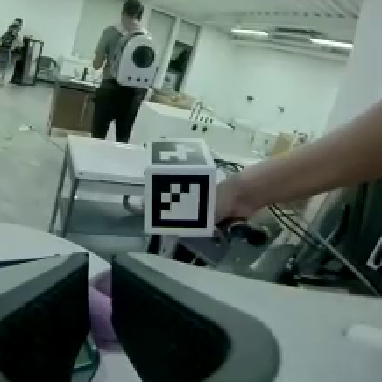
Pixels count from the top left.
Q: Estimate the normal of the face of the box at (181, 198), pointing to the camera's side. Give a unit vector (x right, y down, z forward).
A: (0.11, 0.27, -0.96)
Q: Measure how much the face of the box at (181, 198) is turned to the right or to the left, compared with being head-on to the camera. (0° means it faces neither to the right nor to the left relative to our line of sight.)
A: Right by 4 deg
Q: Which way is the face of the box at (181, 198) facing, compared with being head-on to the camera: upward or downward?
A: Down
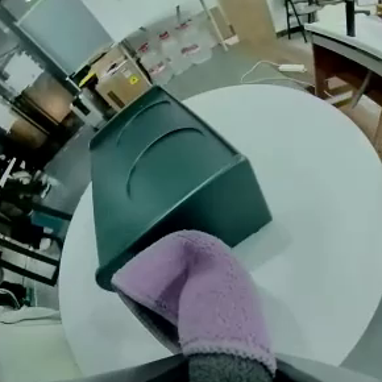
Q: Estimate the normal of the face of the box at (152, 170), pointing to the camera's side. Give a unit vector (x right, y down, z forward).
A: (-0.51, -0.55, -0.66)
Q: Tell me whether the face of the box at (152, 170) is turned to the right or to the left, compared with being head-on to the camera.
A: Left
